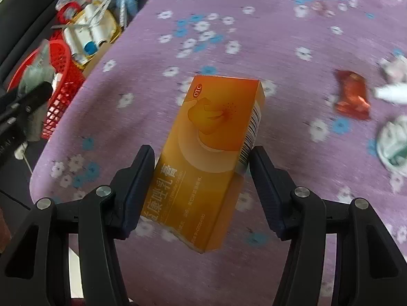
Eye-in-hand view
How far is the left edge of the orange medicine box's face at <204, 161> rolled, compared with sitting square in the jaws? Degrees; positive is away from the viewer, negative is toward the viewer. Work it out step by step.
Normal (right, down, forward): (-0.31, -0.28, -0.91)
Line between the fingertips: (1.00, 0.00, 0.02)
Result: 19
